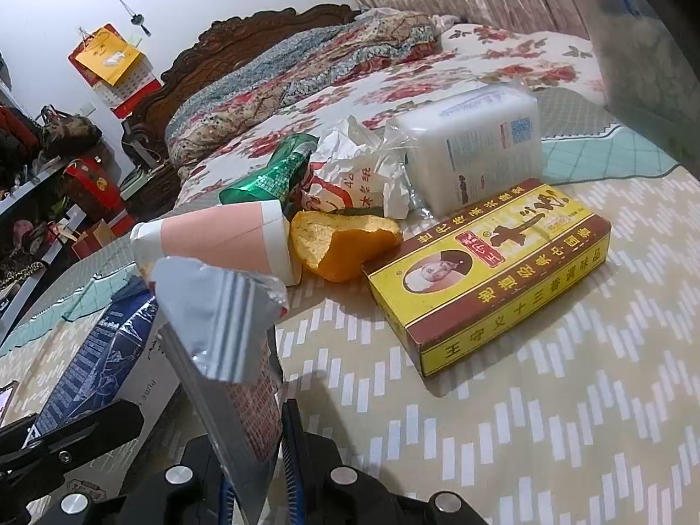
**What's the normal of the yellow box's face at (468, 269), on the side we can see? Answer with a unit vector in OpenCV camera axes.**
x=-0.31, y=-0.74, z=-0.59

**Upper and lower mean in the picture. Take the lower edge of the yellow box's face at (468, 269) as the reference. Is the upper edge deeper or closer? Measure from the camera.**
Deeper.

